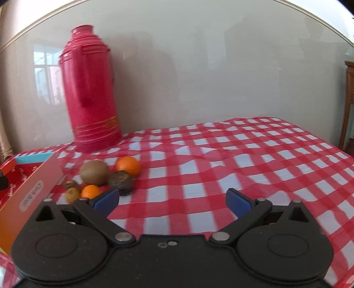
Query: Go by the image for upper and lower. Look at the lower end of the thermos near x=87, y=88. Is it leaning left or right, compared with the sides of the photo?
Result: Right.
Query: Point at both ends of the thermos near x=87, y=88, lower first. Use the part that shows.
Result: x=101, y=151 and x=82, y=25
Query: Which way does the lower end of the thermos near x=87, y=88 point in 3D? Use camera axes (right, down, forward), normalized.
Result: x=0.06, y=0.90, z=0.42
